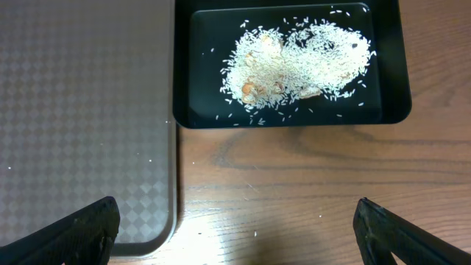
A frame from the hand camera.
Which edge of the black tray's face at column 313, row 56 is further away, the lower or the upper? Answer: Upper
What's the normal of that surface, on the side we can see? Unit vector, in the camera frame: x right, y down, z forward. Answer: (-0.05, -0.13, -0.99)
